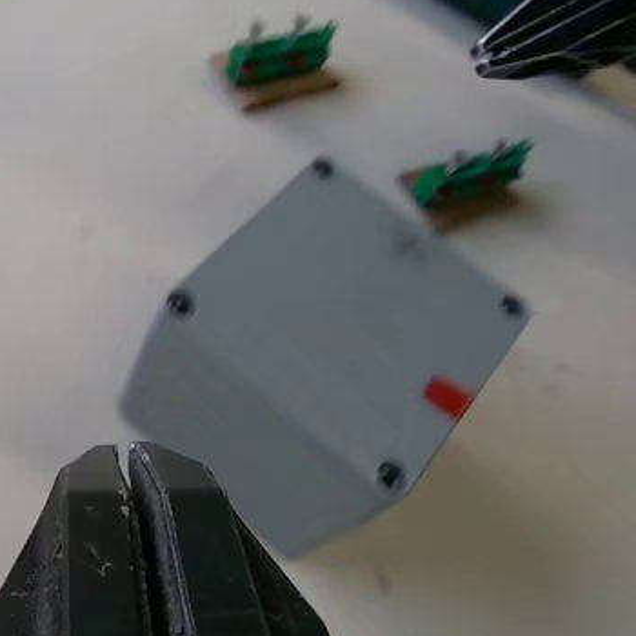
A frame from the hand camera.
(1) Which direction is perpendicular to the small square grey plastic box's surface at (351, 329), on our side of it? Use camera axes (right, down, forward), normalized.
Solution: x=0.41, y=-0.55, z=-0.73
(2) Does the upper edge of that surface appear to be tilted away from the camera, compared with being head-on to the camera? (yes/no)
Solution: Yes.
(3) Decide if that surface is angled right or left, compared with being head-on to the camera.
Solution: Right.
